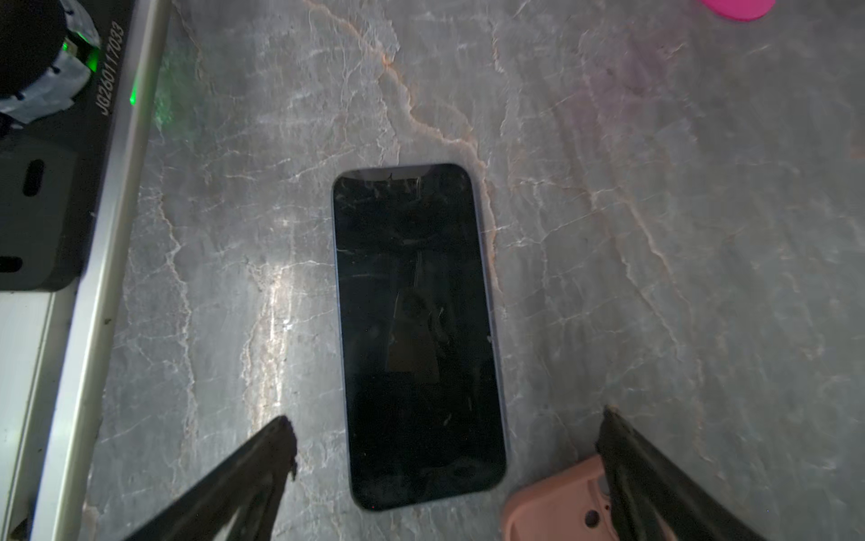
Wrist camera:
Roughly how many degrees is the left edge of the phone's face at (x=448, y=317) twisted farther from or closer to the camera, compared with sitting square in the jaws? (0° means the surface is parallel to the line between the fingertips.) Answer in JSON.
{"direction": "closer", "degrees": 6}
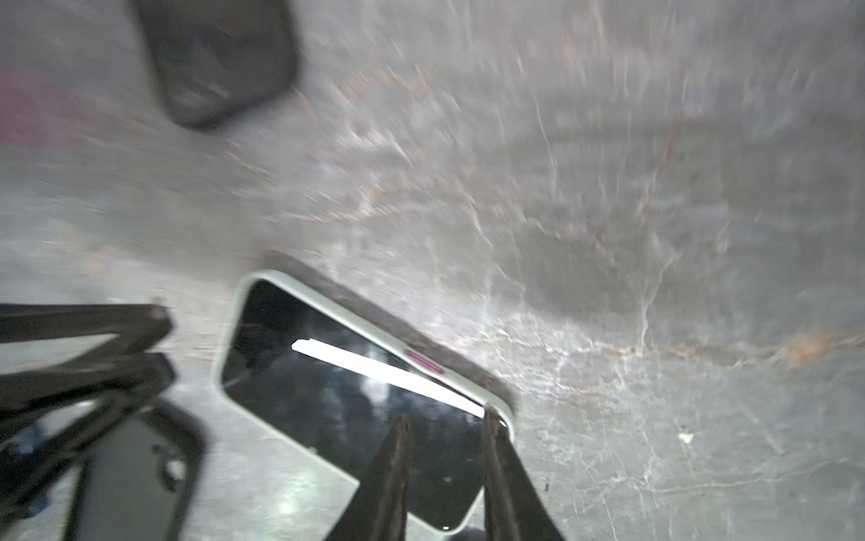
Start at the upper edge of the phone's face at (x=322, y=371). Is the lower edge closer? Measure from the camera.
No
